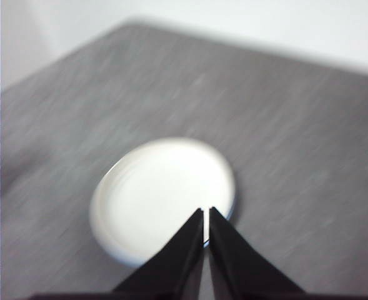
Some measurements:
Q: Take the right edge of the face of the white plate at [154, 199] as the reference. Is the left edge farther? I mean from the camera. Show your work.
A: Normal (right, down, forward): [-0.13, -0.67, -0.73]
Result: yes
